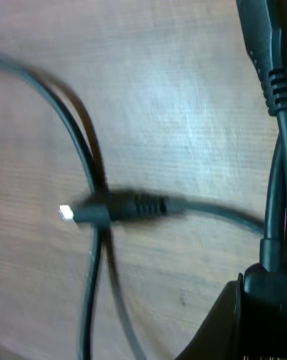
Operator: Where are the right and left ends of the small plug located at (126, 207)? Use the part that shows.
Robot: (185, 203) and (59, 212)
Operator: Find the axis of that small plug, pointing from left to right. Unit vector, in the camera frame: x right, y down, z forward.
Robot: (0.84, -0.08, -0.54)
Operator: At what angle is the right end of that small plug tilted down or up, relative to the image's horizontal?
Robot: 4° up
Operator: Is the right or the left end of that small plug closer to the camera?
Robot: the right end
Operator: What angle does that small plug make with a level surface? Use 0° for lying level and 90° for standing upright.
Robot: 8°
